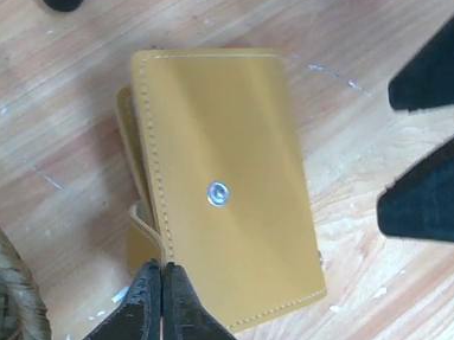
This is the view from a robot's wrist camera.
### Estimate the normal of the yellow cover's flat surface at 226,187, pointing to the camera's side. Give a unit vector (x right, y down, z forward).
[0.55, -0.12, -0.83]

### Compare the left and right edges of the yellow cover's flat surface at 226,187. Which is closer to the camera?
the left edge

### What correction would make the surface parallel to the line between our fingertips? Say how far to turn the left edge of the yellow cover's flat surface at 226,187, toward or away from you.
turn it away from me by 26°

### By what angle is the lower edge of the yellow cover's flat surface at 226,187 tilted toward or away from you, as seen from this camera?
toward me by 6°

